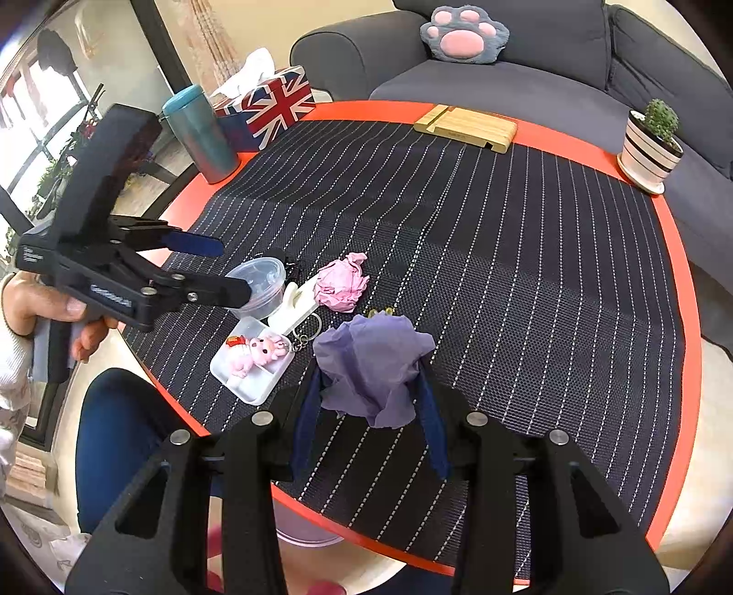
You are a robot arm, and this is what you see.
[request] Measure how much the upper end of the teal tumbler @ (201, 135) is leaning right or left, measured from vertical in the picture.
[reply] left by 30 deg
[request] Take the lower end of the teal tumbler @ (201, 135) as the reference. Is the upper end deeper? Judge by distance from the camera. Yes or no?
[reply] no
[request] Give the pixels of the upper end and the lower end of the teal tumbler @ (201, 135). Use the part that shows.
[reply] (177, 92) and (226, 177)
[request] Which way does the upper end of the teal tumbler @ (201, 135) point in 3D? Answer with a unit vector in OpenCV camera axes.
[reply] x=-0.17, y=-0.49, z=-0.86
